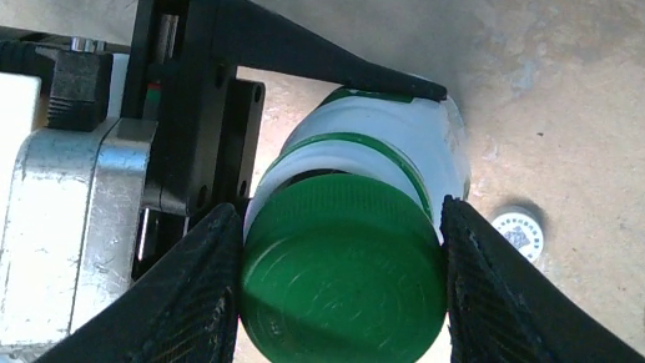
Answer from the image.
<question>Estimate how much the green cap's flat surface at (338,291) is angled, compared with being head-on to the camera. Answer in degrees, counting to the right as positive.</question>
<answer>-1</answer>
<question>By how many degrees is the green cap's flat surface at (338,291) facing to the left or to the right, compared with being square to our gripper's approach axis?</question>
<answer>0°</answer>
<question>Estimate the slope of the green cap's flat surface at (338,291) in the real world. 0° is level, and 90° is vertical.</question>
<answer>15°</answer>
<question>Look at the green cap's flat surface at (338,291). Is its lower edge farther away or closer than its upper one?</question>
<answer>farther away</answer>
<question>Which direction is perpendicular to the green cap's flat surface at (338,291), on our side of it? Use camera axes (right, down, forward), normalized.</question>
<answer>x=-0.05, y=0.37, z=-0.93</answer>
